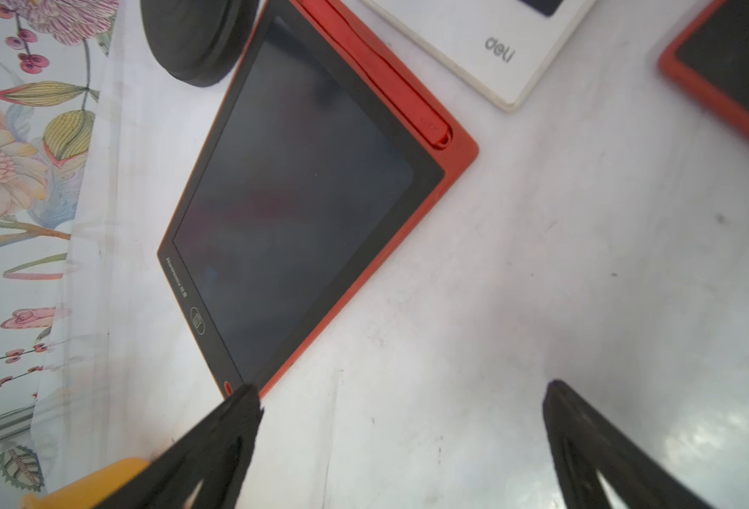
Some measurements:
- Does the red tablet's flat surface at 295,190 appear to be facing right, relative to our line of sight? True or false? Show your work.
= Normal (right, down, forward): x=-0.55, y=0.09, z=-0.83
Result: False
